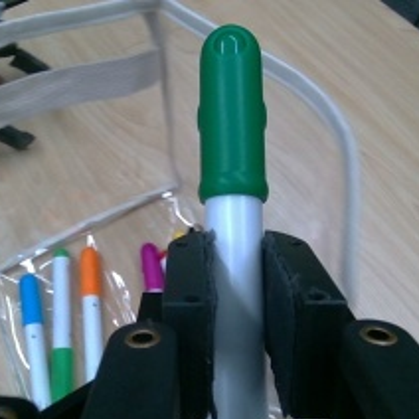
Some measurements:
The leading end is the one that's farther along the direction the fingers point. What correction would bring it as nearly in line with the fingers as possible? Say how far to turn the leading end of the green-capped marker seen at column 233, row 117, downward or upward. turn it 59 degrees downward
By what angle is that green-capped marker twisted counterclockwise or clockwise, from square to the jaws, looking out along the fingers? 0 degrees
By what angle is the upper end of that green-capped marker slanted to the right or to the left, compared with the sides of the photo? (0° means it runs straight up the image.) 1 degree to the left
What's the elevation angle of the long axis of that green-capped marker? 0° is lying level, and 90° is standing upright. 13 degrees
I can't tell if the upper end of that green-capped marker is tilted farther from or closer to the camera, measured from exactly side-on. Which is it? farther from the camera
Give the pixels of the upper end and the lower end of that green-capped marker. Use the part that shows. column 231, row 24 and column 235, row 201
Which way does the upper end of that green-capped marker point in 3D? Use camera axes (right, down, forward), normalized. [-0.01, -0.96, 0.29]
